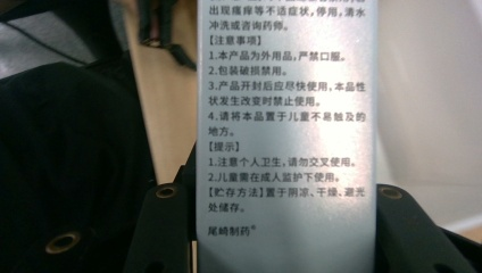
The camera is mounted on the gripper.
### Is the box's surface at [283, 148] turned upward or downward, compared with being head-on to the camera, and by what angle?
4° down

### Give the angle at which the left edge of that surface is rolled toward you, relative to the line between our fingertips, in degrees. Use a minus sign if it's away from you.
0

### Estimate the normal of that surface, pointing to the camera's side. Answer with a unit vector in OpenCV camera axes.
(0.00, 0.02, -1.00)

